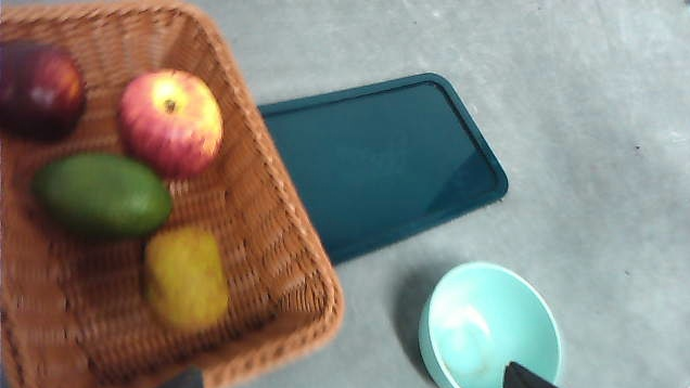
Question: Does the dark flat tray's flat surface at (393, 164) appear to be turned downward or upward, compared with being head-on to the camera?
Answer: upward

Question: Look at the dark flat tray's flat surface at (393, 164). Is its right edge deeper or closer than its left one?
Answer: deeper

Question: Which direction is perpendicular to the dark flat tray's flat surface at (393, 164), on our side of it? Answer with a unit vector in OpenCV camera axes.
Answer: x=0.32, y=-0.50, z=-0.81

